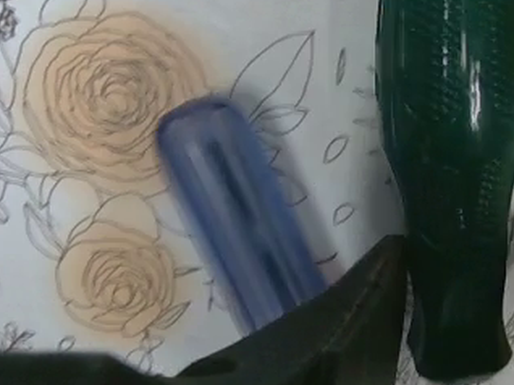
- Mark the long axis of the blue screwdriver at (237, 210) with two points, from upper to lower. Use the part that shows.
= (190, 101) and (283, 317)
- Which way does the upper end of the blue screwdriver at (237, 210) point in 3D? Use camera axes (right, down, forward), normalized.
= (-0.37, -0.91, -0.16)
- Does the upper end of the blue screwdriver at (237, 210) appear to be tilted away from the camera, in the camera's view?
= no
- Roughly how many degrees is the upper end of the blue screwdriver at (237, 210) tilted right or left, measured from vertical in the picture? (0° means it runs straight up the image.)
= left by 23 degrees
